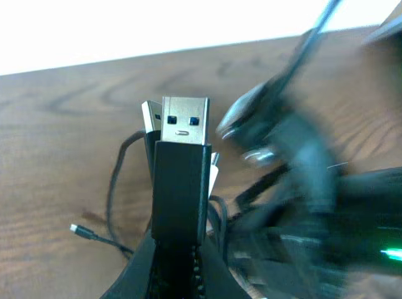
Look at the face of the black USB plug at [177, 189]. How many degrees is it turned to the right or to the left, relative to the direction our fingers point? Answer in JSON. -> {"direction": "left", "degrees": 8}
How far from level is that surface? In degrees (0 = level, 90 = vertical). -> 34 degrees
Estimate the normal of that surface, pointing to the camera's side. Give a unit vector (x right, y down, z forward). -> x=-0.03, y=-0.02, z=-1.00
